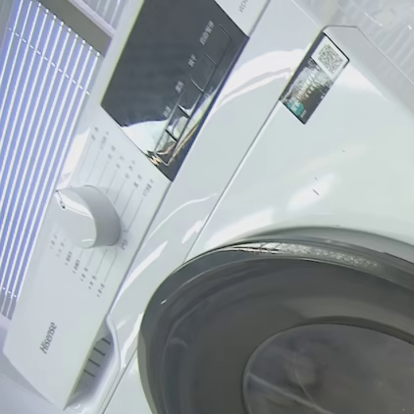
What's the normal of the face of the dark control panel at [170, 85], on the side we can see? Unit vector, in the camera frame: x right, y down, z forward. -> [-0.71, 0.22, -0.66]
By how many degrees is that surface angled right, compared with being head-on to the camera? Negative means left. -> -48
